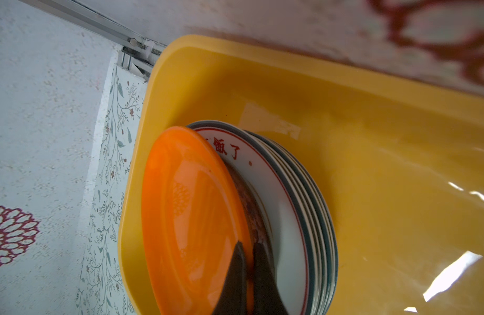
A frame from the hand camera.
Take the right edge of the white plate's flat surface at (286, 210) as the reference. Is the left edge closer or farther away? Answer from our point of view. farther away
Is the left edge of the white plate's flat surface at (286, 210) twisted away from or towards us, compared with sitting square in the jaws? away from us
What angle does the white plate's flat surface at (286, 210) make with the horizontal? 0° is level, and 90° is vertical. 3°
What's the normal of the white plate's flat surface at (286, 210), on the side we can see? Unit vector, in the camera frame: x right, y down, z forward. [-0.54, 0.04, -0.84]
